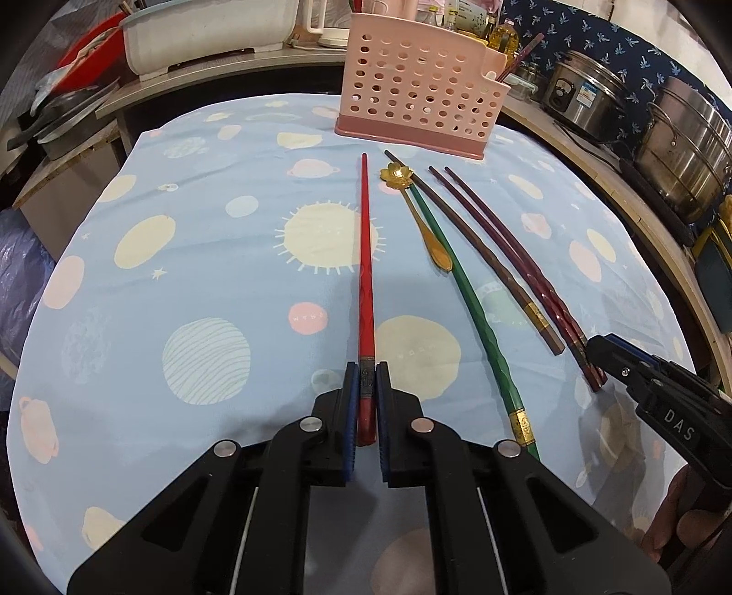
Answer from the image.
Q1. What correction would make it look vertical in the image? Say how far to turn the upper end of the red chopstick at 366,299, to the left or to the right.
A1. turn it to the right by 1 deg

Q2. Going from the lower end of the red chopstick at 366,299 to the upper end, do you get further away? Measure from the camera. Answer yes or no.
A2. yes

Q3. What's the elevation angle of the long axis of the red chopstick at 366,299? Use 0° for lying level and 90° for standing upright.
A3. 2 deg

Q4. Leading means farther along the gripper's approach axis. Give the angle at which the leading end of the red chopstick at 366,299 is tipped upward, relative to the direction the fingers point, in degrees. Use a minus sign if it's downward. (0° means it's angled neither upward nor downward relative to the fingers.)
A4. 38

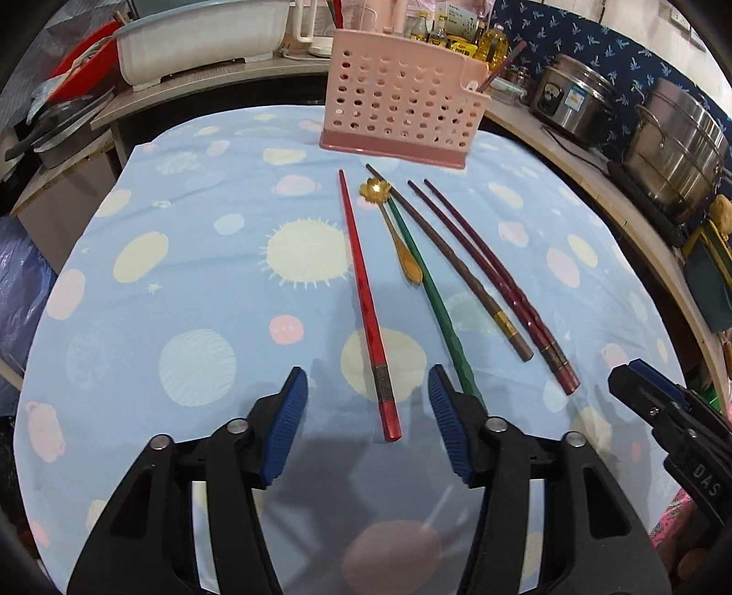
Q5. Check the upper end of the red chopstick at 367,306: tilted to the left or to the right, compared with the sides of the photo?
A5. to the left

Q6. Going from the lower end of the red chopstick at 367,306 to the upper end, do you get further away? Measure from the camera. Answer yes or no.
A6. yes

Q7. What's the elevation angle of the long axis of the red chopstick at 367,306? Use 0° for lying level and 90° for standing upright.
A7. 1 deg

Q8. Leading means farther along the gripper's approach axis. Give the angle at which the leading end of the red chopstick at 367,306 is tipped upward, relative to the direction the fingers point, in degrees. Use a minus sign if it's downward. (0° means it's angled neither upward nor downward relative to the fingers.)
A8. 40

